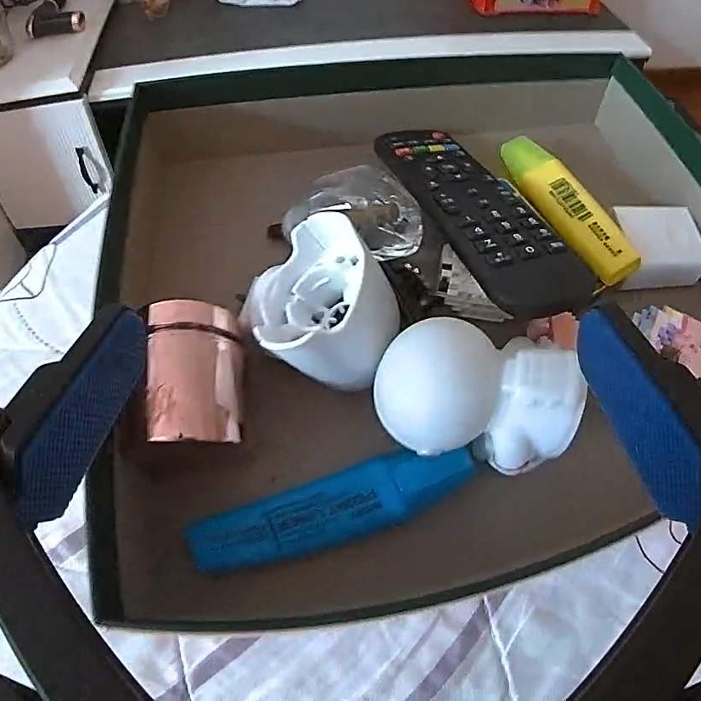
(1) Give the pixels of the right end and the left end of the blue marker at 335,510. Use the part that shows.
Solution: 476,451 and 189,551
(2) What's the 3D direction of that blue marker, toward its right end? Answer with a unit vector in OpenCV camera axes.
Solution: (0.93, -0.36, 0.11)
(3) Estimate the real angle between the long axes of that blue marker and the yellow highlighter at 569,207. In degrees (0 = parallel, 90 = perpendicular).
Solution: 86 degrees
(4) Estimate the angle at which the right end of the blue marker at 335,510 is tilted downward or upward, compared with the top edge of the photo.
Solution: upward by 19 degrees
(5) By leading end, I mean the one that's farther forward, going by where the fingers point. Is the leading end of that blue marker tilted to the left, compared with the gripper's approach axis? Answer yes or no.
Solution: no
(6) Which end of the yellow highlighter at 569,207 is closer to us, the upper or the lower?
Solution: the lower end
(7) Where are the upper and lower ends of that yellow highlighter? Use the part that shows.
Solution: 507,138 and 628,277
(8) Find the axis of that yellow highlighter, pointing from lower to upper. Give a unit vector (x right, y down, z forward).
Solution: (-0.30, -0.81, 0.50)
